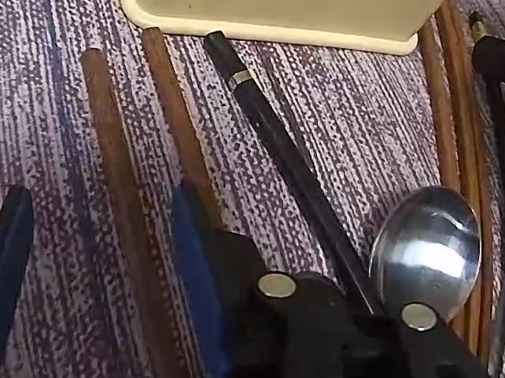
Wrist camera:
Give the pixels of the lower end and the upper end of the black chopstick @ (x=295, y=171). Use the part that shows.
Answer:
(x=372, y=313) and (x=208, y=33)
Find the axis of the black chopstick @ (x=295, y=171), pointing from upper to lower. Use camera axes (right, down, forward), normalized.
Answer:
x=0.49, y=0.86, z=-0.15
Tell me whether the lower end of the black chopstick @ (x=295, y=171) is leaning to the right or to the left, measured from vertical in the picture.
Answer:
right
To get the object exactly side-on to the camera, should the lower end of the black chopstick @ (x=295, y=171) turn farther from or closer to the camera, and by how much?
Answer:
turn it farther from the camera by 9 deg
